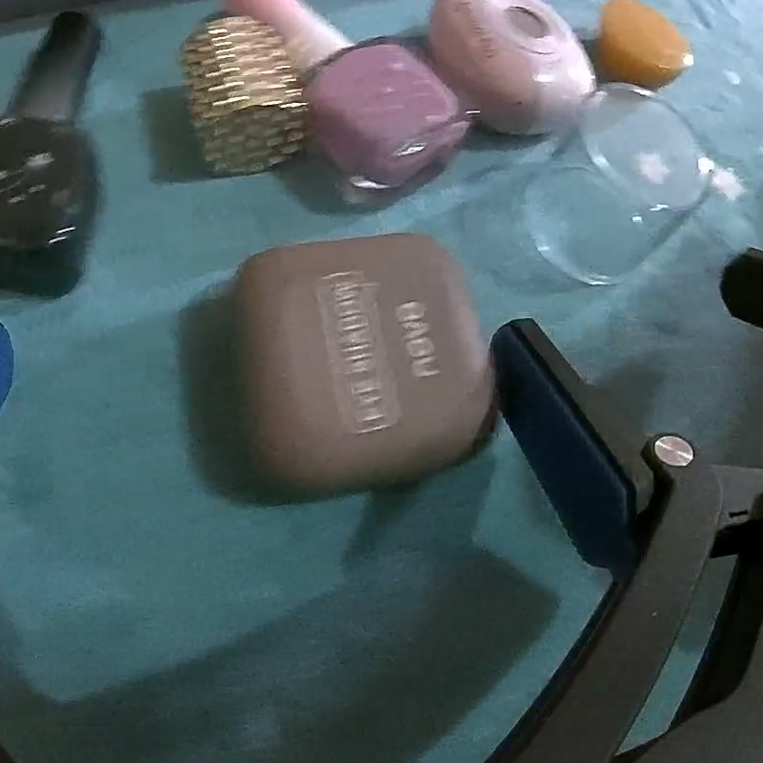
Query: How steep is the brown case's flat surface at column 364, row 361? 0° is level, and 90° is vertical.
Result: 1°.
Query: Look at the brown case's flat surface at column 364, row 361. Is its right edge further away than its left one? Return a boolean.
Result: True
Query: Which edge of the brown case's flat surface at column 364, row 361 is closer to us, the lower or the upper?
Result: Lower.
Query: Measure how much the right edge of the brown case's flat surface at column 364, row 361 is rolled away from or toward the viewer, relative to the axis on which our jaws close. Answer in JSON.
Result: {"direction": "away", "degrees": 3}
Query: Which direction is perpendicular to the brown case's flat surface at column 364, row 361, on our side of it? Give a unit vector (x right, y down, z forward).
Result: x=0.27, y=-0.25, z=-0.93
